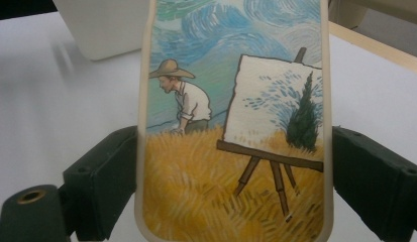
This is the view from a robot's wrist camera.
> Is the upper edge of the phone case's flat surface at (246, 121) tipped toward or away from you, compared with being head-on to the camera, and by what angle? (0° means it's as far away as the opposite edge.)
Away by 6°
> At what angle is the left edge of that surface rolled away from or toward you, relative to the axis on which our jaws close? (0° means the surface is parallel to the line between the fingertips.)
0°
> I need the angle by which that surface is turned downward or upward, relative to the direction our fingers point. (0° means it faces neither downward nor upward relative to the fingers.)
Up by 24°
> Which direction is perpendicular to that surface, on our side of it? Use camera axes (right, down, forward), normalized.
[-0.01, -0.10, -1.00]
